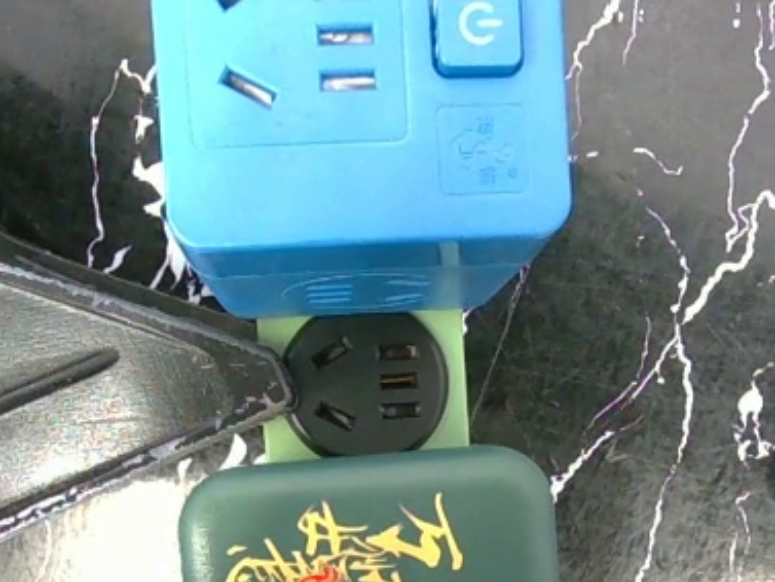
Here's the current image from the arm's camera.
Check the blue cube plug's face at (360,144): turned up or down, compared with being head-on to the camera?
Up

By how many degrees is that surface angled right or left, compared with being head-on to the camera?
2° left

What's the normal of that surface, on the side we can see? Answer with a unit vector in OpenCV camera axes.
[0.00, -0.12, -0.99]

